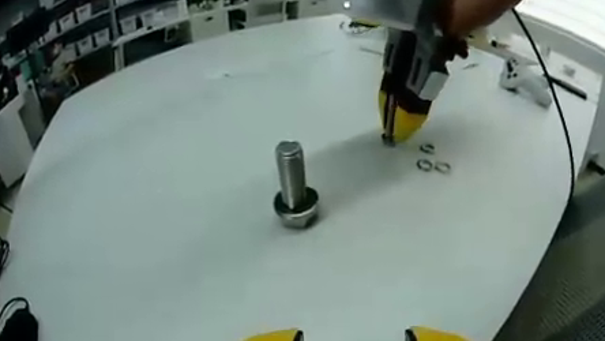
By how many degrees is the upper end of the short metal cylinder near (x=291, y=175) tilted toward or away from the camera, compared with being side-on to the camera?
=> 35 degrees toward the camera
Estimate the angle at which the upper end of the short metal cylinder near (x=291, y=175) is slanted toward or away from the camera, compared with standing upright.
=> 4 degrees away from the camera
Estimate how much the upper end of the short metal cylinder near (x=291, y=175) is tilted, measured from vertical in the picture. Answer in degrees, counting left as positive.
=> 6
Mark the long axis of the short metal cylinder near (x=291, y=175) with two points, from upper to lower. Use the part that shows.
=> (x=288, y=140) and (x=295, y=209)
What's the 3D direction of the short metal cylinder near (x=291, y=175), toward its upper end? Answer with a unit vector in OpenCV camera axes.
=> [-0.07, -0.83, -0.56]
